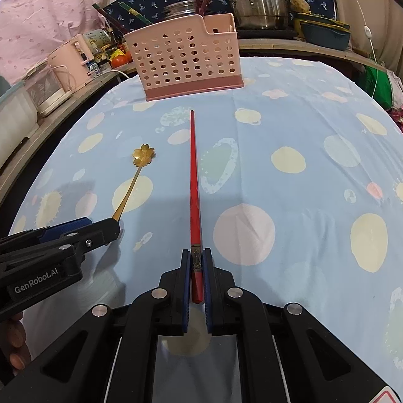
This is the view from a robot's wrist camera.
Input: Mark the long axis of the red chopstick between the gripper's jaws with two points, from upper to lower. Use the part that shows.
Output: (x=192, y=110) and (x=197, y=303)
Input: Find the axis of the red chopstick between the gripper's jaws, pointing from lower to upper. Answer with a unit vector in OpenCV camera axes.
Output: x=-0.04, y=-0.78, z=0.63
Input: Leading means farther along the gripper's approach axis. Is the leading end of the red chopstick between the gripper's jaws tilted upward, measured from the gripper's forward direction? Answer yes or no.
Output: Yes.
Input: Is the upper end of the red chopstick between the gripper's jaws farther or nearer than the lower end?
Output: Farther.
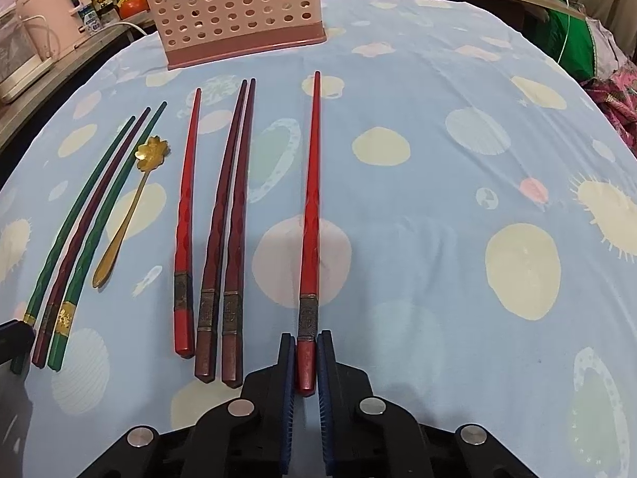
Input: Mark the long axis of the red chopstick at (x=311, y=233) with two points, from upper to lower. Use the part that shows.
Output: (x=317, y=71) and (x=304, y=396)
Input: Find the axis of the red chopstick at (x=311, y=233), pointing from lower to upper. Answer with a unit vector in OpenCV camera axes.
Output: x=0.02, y=-0.81, z=0.59
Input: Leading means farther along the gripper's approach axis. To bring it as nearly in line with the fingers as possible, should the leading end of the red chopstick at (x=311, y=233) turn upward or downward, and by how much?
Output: Turn it 44 deg down.
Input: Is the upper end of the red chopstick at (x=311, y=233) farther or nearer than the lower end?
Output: Farther.
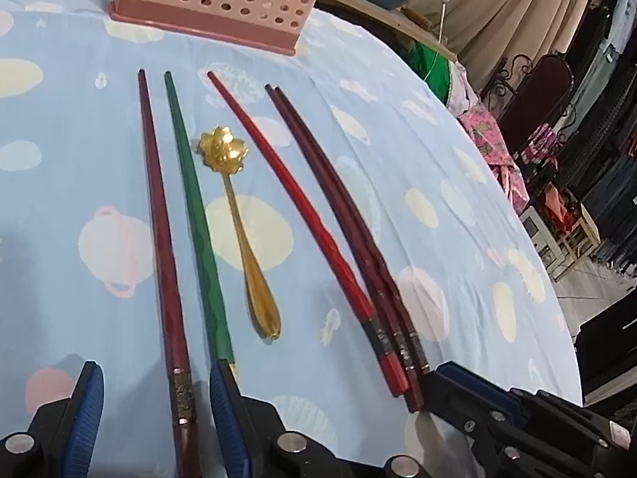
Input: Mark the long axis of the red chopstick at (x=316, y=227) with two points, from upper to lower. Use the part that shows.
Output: (x=208, y=72) and (x=402, y=394)
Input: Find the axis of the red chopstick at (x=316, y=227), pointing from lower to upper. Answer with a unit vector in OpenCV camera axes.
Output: x=-0.48, y=-0.80, z=0.35
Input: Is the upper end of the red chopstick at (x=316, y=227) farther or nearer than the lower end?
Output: Farther.
